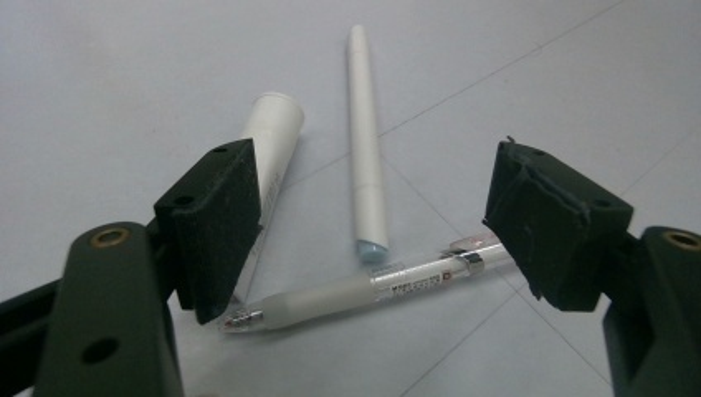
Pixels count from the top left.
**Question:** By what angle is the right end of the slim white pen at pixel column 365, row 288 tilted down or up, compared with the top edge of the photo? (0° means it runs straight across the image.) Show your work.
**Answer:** Ends: right column 507, row 250; left column 220, row 327
Result: 15° up

